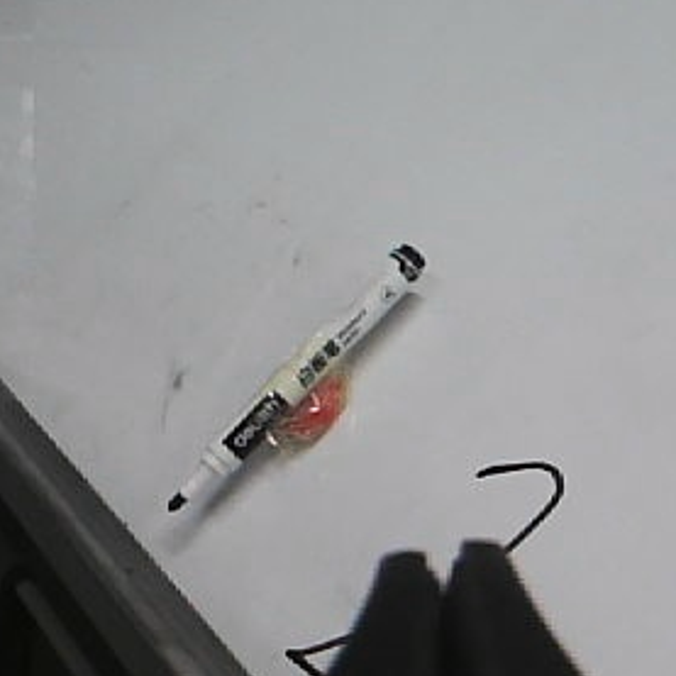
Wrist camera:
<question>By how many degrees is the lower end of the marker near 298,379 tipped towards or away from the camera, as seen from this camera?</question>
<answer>7 degrees towards the camera</answer>
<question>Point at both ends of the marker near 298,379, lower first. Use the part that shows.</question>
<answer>170,510 and 421,255</answer>
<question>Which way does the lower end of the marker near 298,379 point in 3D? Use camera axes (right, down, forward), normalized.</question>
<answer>[-0.69, 0.71, -0.16]</answer>
